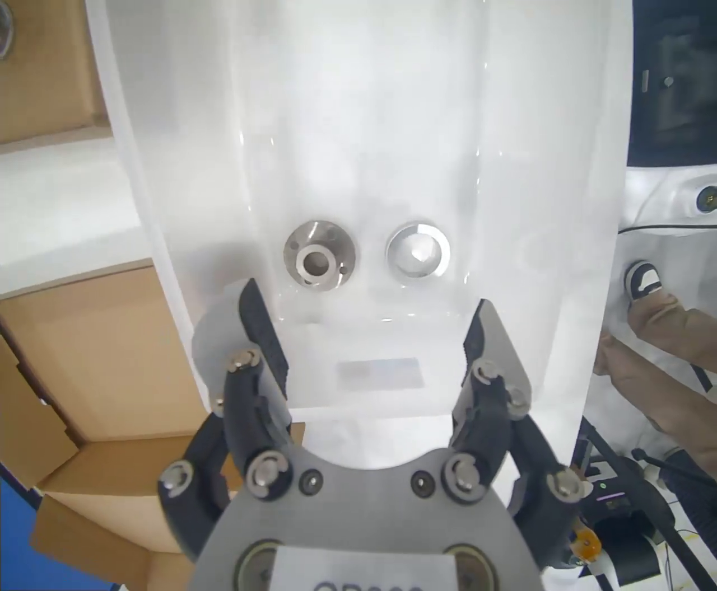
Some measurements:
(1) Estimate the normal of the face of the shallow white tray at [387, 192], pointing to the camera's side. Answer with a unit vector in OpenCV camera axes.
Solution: [0.00, 0.41, -0.91]
